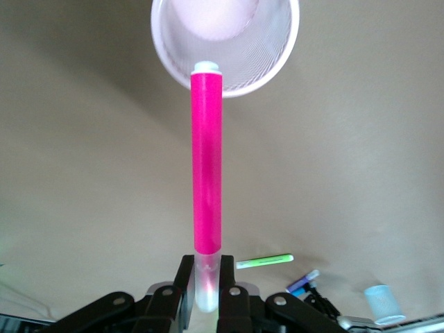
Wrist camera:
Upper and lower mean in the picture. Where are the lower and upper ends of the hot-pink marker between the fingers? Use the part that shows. [205, 311] and [207, 61]
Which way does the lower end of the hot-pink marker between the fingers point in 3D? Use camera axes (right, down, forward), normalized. (-0.02, 0.96, 0.27)
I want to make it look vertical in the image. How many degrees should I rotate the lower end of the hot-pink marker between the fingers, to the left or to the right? turn it right by 1°
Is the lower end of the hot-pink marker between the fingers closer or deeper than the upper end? deeper
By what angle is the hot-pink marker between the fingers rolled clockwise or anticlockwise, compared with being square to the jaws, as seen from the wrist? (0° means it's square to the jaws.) clockwise by 3°
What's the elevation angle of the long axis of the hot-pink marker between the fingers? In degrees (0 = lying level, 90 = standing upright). 30°
